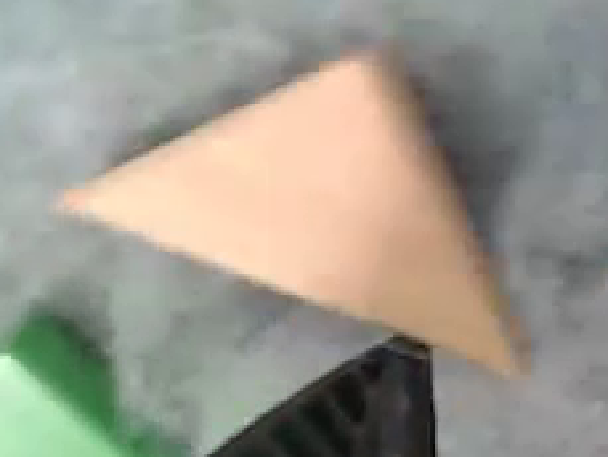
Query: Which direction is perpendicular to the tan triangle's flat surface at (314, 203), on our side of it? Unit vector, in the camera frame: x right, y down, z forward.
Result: [-0.17, 0.49, -0.86]
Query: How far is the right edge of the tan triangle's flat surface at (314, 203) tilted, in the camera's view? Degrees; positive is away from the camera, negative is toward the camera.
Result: -11
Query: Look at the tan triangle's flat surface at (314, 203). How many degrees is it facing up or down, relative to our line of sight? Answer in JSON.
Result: {"direction": "down", "degrees": 28}
